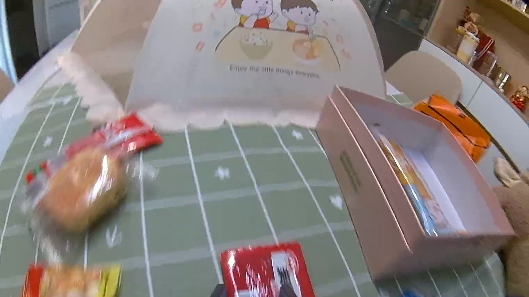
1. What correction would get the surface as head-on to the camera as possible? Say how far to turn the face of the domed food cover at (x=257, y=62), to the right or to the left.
Turn it 18° left.
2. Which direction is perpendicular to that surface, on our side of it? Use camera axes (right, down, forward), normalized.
x=0.32, y=0.10, z=-0.94
